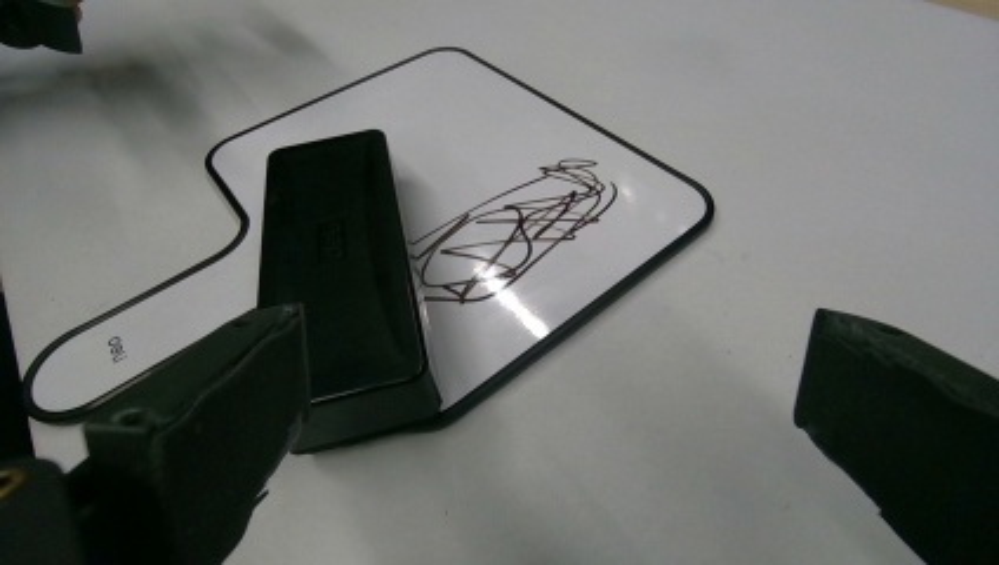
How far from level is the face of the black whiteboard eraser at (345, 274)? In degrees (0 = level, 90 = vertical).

0 degrees.

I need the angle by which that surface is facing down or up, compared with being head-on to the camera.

42 degrees up.

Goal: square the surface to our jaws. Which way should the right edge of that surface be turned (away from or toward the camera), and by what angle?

Turn it 5 degrees away from the camera.

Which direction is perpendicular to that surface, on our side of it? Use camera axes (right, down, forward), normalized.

[-0.07, -0.63, -0.77]

